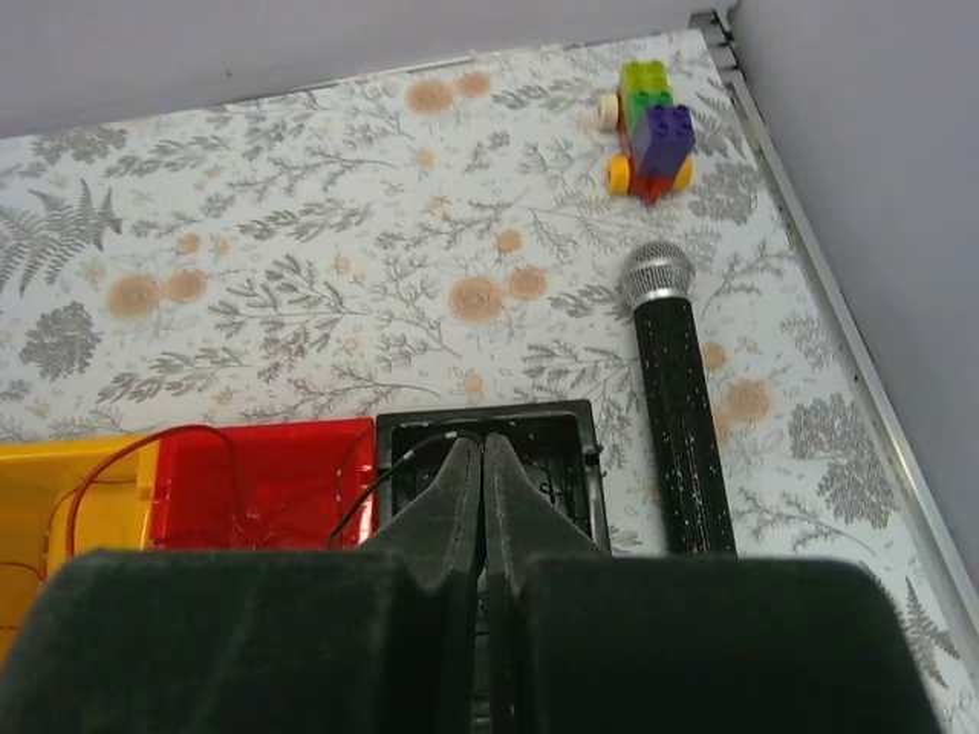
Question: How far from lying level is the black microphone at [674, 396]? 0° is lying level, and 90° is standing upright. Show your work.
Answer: Ends: upper [648, 243]; lower [701, 555]
Axis, lower to upper (right, down, forward): x=-0.07, y=-0.95, z=0.31
Up: x=-0.03, y=-0.37, z=-0.93
Result: 4°.

